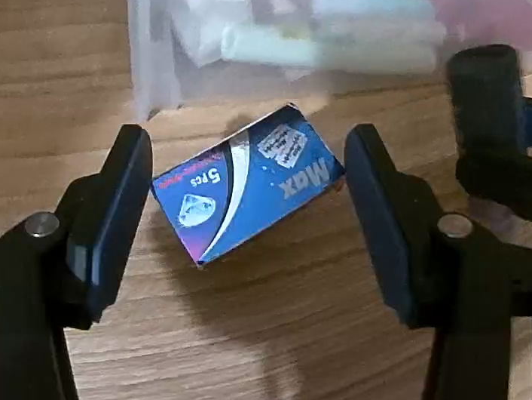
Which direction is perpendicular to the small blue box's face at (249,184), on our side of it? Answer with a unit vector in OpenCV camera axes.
x=0.12, y=-0.23, z=-0.97

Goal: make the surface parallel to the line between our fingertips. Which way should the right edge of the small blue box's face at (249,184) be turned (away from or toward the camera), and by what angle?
Turn it 5 degrees toward the camera.

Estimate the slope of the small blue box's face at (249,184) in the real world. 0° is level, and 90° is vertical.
11 degrees.

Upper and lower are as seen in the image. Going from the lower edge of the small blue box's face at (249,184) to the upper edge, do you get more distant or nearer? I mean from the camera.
More distant.

